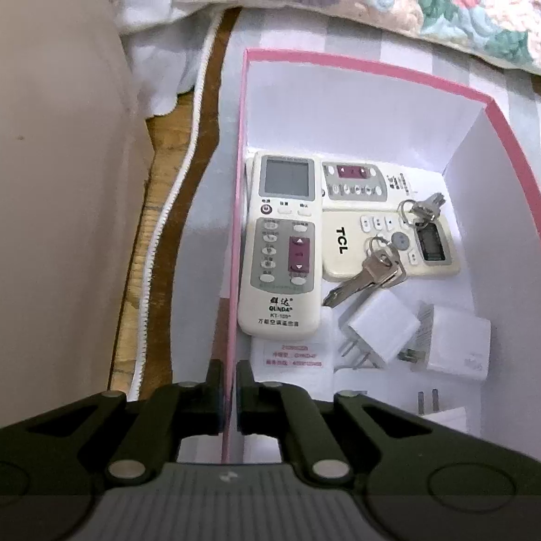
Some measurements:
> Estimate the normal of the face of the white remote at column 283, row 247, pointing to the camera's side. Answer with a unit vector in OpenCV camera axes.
x=0.06, y=-0.38, z=-0.92
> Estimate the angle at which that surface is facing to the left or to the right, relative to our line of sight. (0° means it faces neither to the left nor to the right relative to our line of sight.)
6 deg right
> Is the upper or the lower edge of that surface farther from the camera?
upper
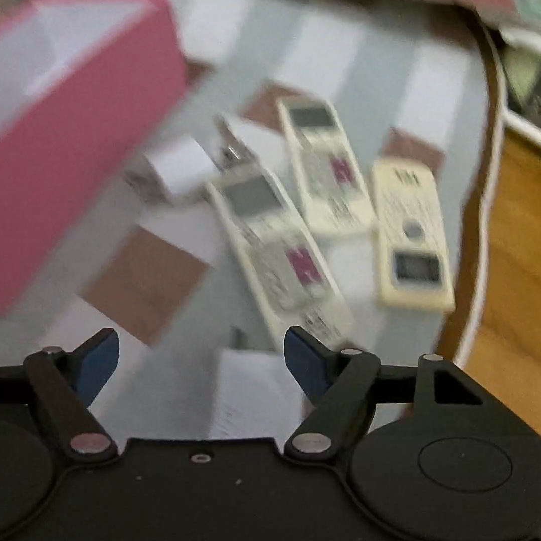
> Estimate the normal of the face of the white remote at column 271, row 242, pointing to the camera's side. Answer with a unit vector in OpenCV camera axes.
x=0.08, y=-0.48, z=-0.88
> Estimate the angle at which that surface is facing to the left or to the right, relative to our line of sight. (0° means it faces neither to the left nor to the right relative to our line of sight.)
6 deg right
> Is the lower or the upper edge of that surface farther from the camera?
upper
